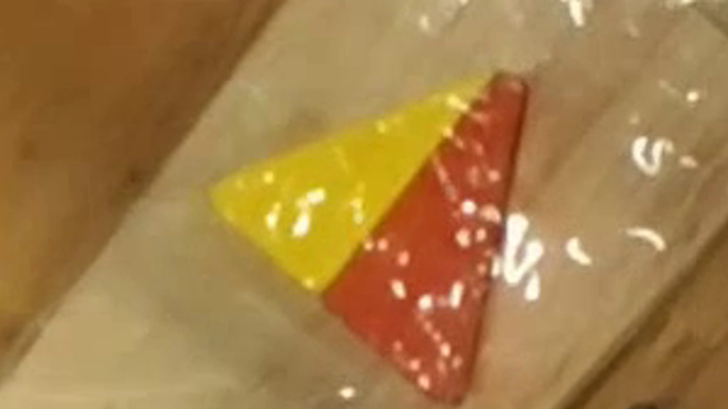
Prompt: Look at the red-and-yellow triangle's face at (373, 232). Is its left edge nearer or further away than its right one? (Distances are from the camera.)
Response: further away

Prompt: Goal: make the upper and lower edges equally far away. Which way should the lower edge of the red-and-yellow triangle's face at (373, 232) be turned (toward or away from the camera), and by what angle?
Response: turn it 3 degrees away from the camera

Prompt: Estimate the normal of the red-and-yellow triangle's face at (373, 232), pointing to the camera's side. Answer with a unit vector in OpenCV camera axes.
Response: [-0.21, -0.07, -0.98]

